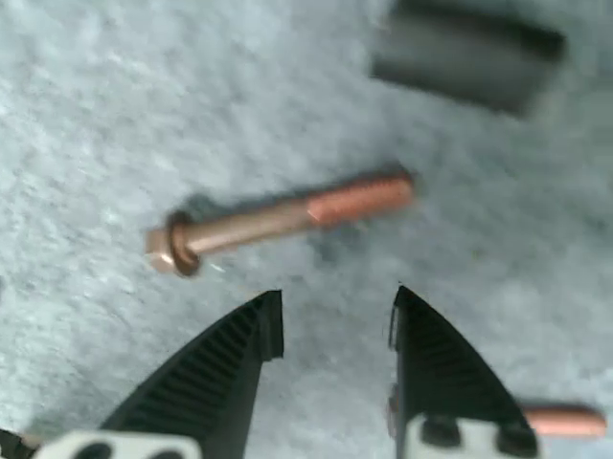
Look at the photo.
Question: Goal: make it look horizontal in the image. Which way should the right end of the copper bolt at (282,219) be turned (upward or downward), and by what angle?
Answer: Turn it downward by 14°.

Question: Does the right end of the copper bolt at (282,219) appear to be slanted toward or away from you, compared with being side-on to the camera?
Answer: Toward me.

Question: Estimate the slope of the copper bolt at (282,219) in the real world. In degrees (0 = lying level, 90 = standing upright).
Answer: 1°.

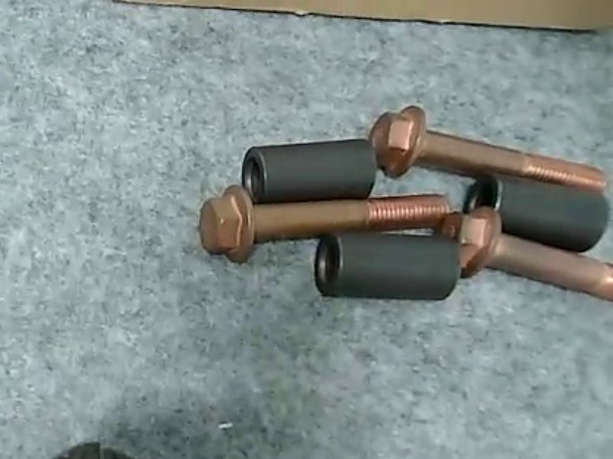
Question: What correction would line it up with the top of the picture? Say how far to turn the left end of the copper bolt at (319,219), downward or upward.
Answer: Turn it upward by 5°.

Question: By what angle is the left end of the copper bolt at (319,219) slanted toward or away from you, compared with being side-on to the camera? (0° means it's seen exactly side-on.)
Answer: Toward me by 33°.

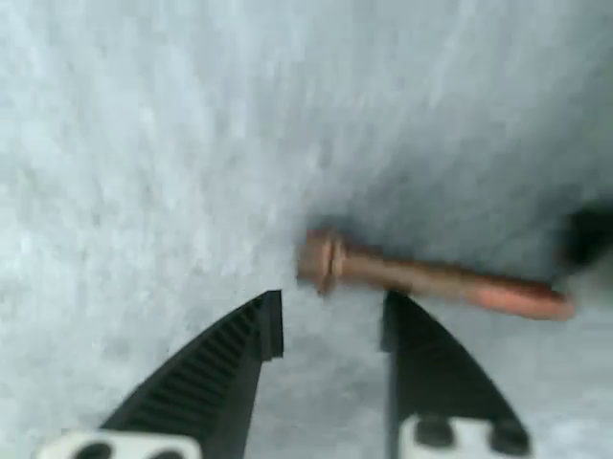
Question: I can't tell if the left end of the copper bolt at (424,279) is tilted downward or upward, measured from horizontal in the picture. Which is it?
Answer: Upward.

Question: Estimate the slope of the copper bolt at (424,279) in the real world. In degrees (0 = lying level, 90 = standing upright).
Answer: 1°.

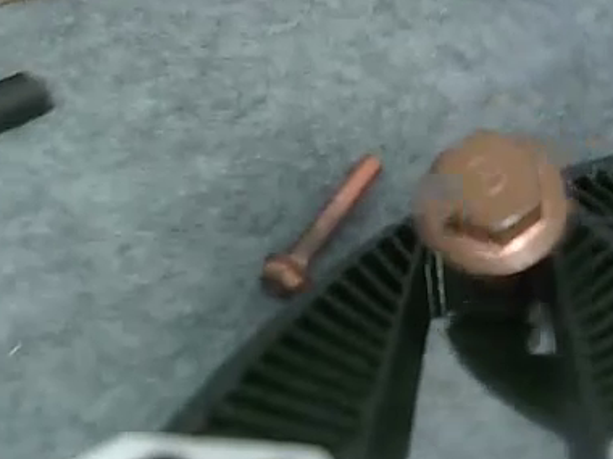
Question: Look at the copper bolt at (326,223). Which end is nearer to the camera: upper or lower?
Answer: The lower end.

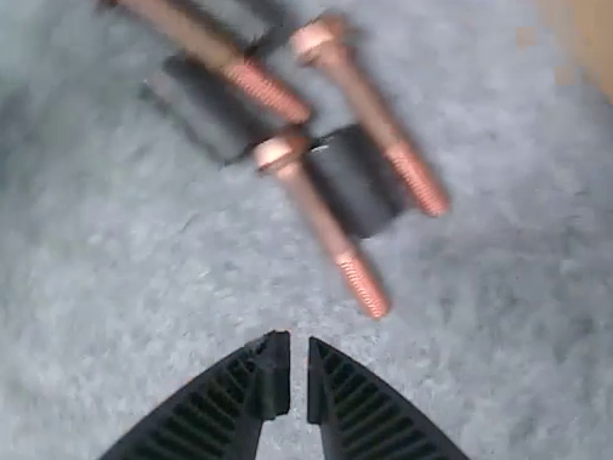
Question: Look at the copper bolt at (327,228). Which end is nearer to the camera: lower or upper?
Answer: The upper end.

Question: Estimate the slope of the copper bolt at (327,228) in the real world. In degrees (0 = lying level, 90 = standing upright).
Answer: 7°.

